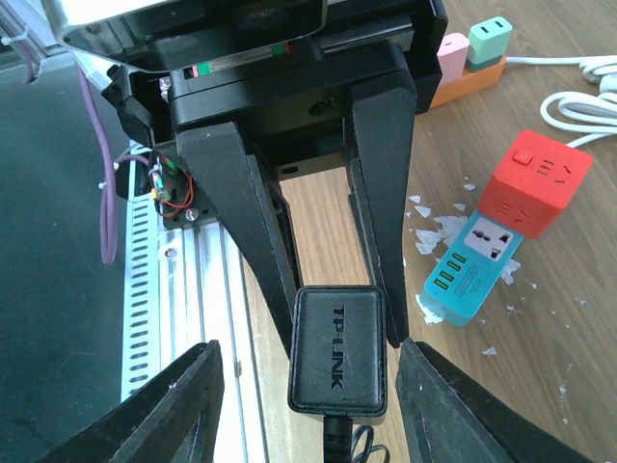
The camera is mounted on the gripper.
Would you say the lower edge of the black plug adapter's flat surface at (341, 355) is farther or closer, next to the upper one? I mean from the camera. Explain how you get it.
Normal (right, down, forward): x=-0.18, y=-0.48, z=-0.85
Result: Closer
